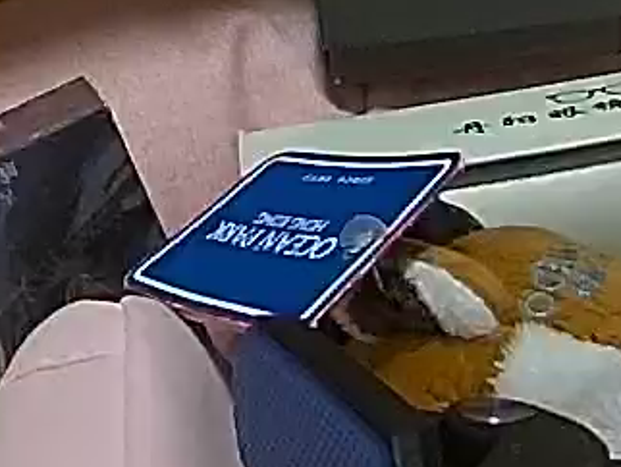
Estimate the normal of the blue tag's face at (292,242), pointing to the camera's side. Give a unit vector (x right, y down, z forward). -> (-0.41, -0.83, -0.37)
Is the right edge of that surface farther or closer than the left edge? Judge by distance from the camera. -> closer
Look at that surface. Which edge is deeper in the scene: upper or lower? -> upper
